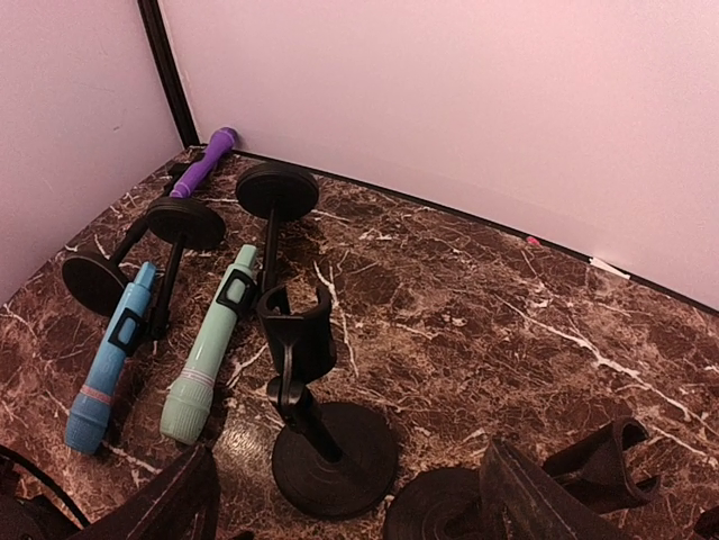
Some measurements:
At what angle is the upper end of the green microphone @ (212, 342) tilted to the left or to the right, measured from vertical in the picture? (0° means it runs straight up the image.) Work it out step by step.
Ends: upper (255, 246); lower (174, 439)
Result: right by 23 deg
